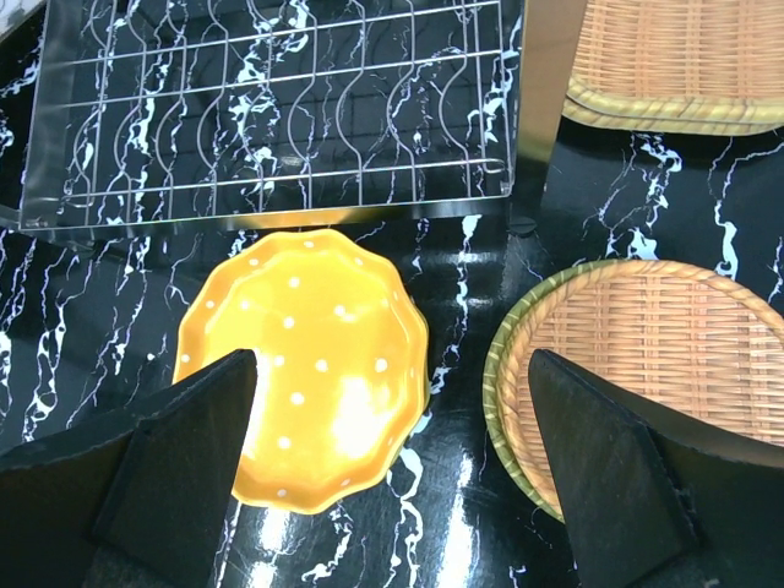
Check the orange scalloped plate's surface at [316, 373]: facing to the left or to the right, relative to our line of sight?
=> to the left
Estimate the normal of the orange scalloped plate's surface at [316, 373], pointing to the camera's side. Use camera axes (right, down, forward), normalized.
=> (-0.28, -0.19, -0.94)
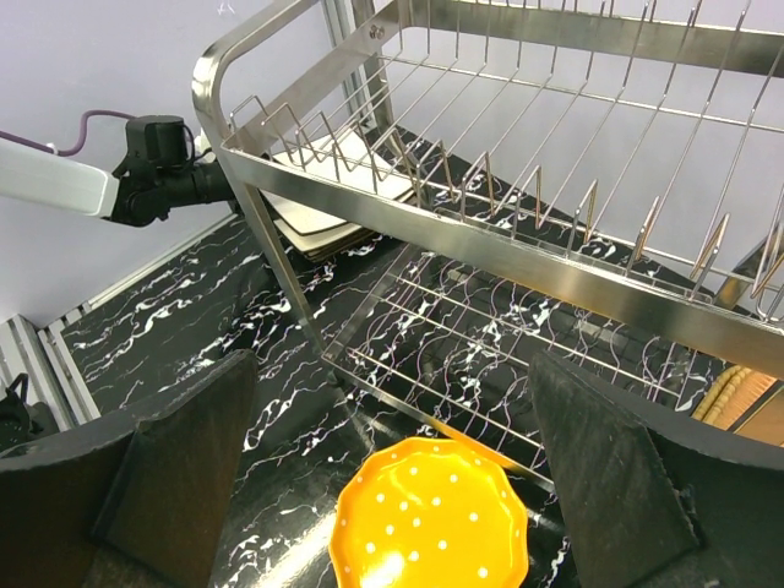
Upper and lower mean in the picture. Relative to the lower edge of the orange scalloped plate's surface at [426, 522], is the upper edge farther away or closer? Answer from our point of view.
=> farther away
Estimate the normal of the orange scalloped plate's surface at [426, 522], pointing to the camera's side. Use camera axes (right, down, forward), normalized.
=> (-0.21, -0.63, -0.75)
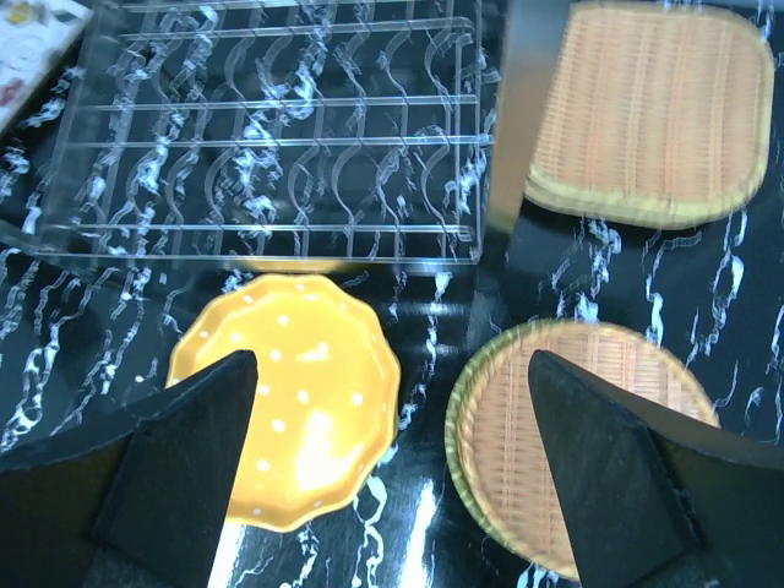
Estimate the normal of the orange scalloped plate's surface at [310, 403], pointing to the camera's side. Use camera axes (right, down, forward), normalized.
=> (-0.21, -0.29, -0.93)
